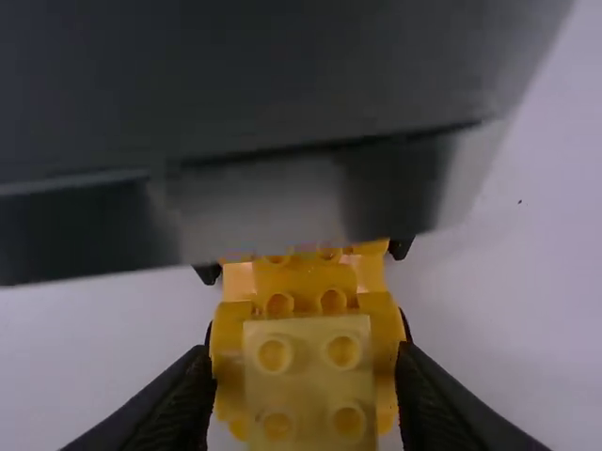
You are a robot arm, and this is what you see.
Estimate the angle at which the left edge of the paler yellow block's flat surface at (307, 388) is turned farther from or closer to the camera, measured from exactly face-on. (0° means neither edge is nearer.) Closer by 1°
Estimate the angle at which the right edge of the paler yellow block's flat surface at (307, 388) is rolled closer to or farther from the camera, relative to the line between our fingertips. Farther by 1°
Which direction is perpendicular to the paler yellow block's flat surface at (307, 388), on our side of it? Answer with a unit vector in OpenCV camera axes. [0.00, -0.20, -0.98]
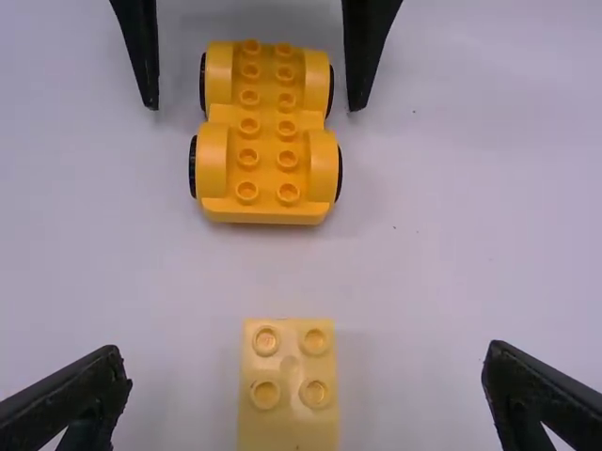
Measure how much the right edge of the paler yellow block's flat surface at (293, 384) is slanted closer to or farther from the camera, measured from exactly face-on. Farther by 7°
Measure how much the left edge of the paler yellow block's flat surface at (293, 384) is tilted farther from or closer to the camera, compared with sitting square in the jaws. Closer by 10°
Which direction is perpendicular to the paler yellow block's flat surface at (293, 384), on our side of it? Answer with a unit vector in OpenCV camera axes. [0.15, -0.38, -0.91]
